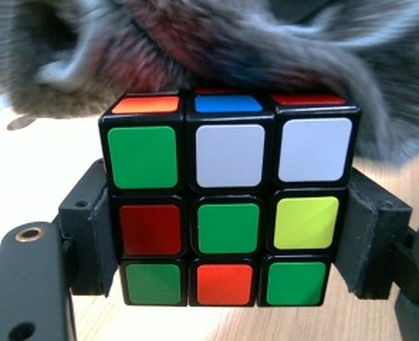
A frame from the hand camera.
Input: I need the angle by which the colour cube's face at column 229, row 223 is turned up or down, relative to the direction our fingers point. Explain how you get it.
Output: Normal (right, down, forward): (0.04, 0.36, -0.93)
Fingers: (-0.07, -0.30, 0.95)
Result: Down by 3°
